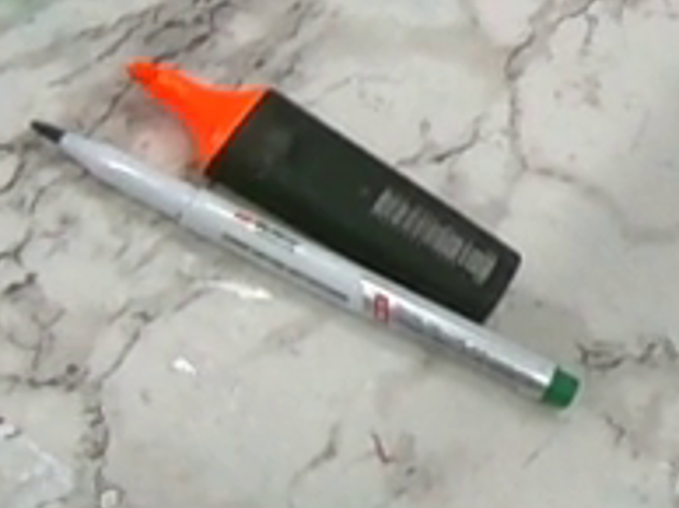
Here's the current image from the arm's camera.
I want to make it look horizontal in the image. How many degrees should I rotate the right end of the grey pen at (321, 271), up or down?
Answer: Turn it 26° up.
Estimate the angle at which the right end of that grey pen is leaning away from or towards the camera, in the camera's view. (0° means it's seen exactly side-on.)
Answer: 0°.
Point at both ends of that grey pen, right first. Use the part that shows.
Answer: (574, 396) and (31, 127)
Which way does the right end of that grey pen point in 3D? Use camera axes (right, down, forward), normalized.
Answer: [0.88, 0.48, 0.01]
